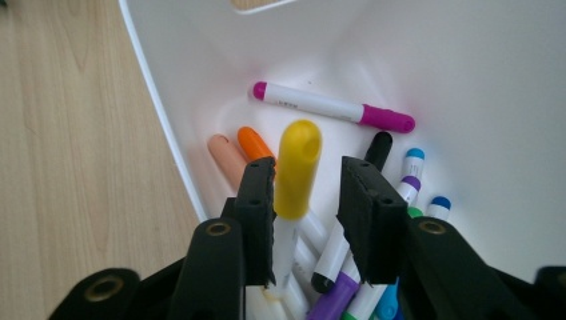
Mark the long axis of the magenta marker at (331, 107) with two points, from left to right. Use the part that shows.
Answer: (253, 90) and (414, 125)
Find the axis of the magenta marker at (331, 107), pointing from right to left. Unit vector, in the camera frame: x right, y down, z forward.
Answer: [-0.98, -0.20, -0.08]
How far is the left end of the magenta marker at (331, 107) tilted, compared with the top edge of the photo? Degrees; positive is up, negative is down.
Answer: 12
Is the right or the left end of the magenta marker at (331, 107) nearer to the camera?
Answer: Left
